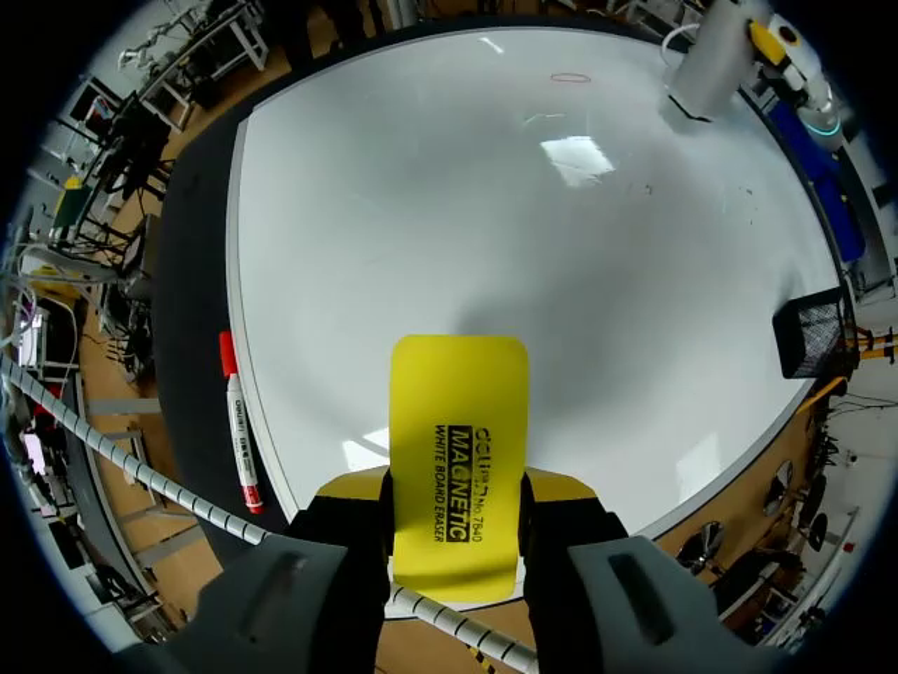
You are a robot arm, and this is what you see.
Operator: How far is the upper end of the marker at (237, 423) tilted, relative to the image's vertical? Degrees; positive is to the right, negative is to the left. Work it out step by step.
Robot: Ends: upper (229, 331); lower (258, 513)
Result: -9
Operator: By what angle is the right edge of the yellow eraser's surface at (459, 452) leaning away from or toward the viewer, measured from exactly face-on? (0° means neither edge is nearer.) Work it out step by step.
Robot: Normal (right, down, forward): [-0.03, -0.21, -0.98]
Result: 0°.
